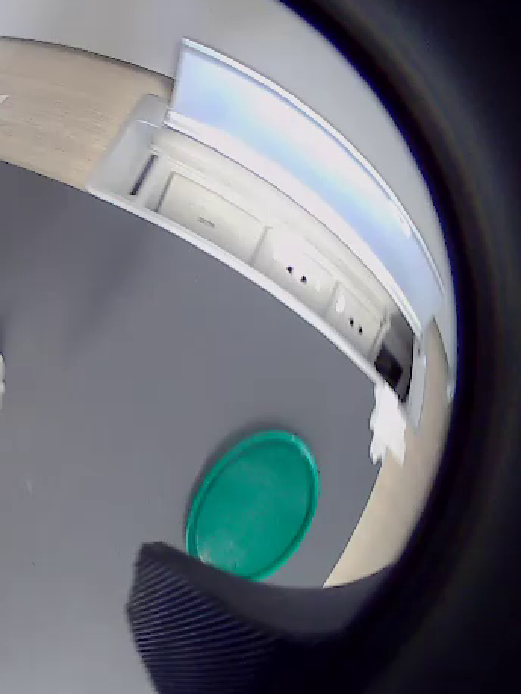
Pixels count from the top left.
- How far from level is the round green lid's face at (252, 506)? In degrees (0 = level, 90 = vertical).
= 1°
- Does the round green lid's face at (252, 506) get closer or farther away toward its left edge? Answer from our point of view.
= closer
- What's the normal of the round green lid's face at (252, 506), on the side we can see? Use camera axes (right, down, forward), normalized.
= [0.42, -0.22, -0.88]
